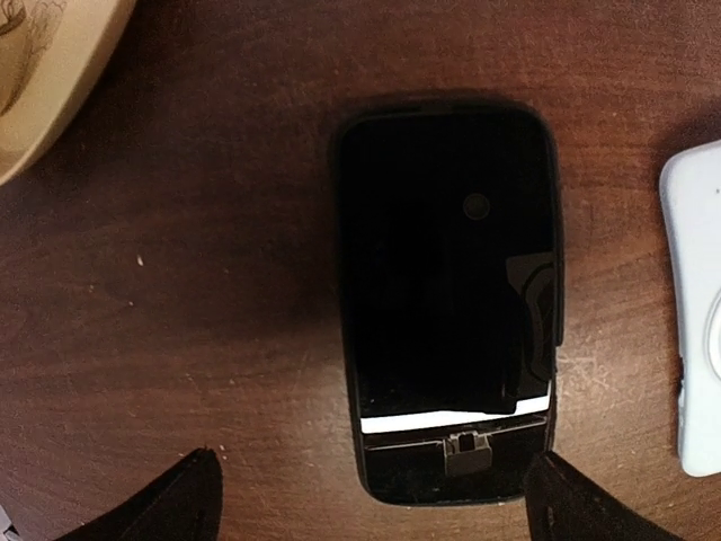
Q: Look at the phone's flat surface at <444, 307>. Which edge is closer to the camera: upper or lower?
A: upper
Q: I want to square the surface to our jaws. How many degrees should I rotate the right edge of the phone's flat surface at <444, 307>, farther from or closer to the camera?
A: turn it 5° farther from the camera
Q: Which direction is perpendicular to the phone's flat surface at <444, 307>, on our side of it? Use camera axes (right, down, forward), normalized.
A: x=-0.13, y=0.13, z=-0.98
